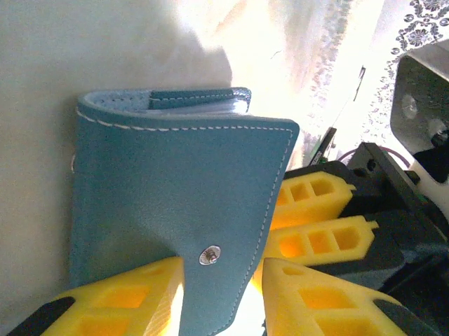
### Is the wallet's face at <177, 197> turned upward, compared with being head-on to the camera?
no

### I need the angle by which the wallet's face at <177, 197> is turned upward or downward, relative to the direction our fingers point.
down by 5°

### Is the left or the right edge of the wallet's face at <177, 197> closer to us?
left

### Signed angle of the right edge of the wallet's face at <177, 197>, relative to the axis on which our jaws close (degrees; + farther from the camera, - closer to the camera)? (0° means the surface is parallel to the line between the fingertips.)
37

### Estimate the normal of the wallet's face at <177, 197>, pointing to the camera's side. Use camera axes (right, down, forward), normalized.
(0.61, 0.41, -0.67)

